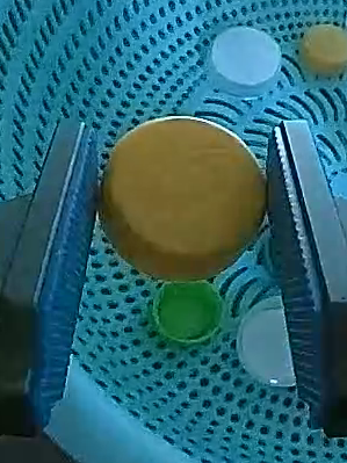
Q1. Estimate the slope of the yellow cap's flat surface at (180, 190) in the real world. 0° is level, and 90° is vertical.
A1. 12°

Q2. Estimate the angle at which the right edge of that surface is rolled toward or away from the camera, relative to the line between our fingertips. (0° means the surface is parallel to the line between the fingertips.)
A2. 0°

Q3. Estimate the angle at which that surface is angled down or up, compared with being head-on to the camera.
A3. up by 14°

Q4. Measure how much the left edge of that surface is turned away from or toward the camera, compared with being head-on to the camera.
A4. toward the camera by 1°

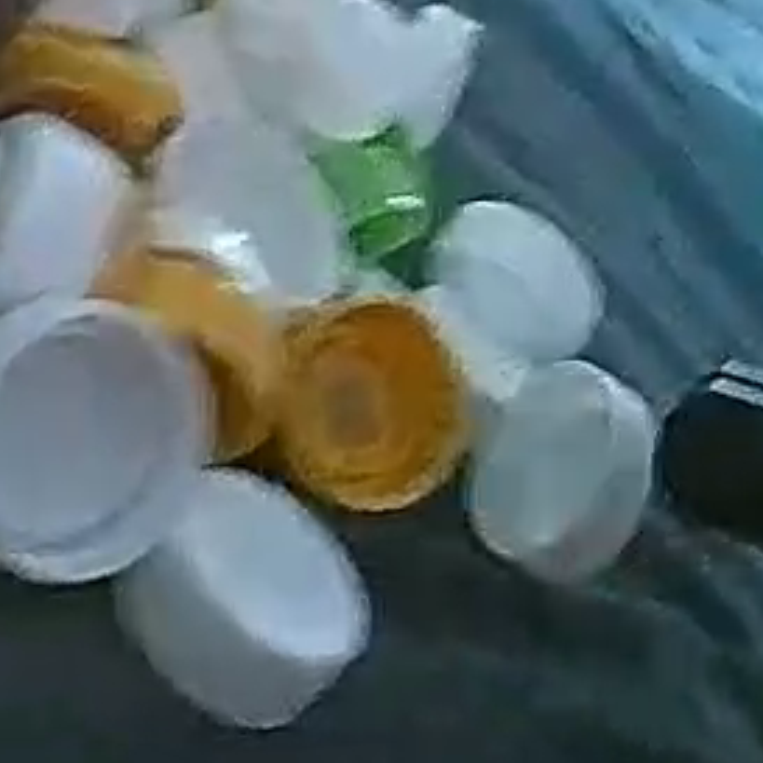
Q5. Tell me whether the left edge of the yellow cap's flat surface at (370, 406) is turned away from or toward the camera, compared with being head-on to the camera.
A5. toward the camera

